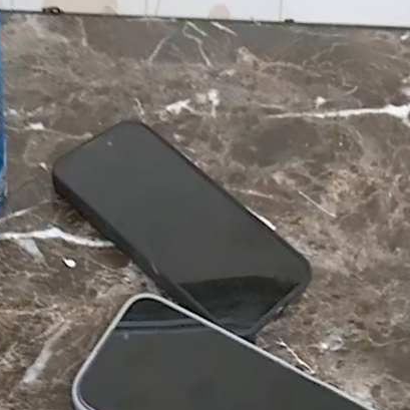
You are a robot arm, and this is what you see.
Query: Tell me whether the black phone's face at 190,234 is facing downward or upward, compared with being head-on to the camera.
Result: Up
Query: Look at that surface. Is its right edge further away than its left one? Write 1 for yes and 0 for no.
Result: 1
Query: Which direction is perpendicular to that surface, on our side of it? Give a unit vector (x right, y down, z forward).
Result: [0.21, -0.71, -0.67]
